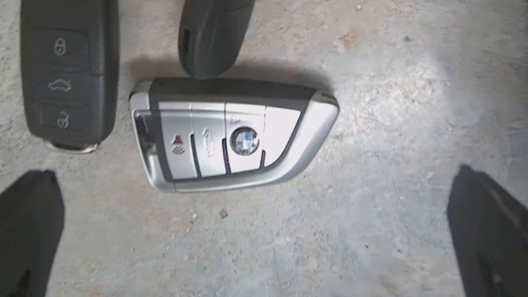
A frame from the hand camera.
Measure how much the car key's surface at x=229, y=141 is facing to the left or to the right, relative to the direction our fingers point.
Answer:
Left by 1 deg
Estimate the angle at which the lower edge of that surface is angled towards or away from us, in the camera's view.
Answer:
Away by 33 deg
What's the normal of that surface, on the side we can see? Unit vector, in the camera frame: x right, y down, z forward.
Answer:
x=0.00, y=0.56, z=-0.83
